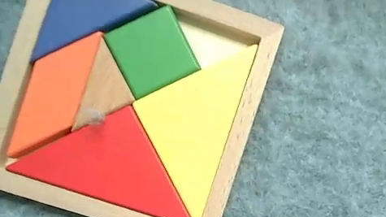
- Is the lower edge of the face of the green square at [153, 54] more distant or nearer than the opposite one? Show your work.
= Normal (right, down, forward): [-0.12, -0.20, -0.97]
Result: Nearer.
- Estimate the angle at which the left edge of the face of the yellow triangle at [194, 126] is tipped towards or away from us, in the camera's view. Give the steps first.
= Normal (right, down, forward): [-0.10, -0.19, -0.98]
Result: 6° away.
